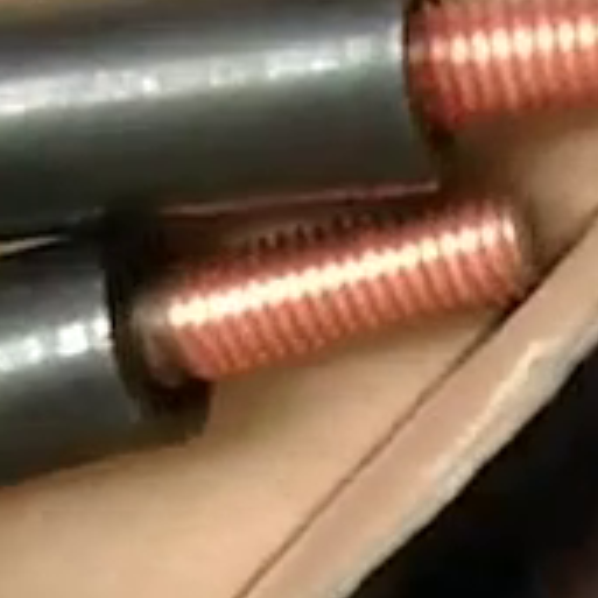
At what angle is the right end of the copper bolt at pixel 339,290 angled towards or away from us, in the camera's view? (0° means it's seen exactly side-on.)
Towards us by 12 degrees
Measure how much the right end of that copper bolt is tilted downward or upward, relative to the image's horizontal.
Upward by 15 degrees
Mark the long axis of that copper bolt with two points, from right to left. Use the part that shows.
532,238 and 137,344
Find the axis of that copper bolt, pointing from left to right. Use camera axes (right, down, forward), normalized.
x=0.94, y=-0.26, z=-0.22
